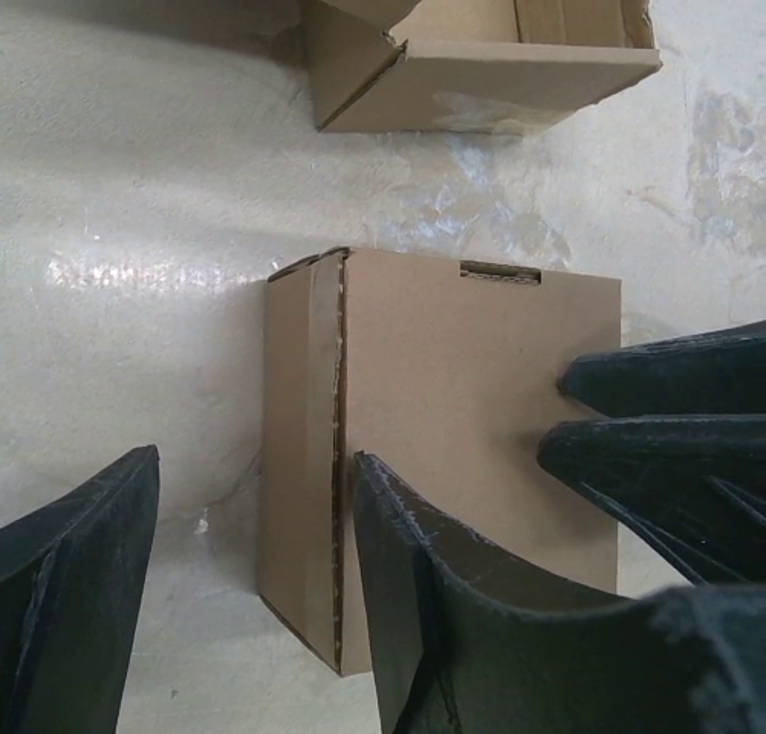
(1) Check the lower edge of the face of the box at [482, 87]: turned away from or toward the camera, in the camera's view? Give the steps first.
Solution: Normal (right, down, forward): x=0.13, y=0.99, z=0.06
Result: away
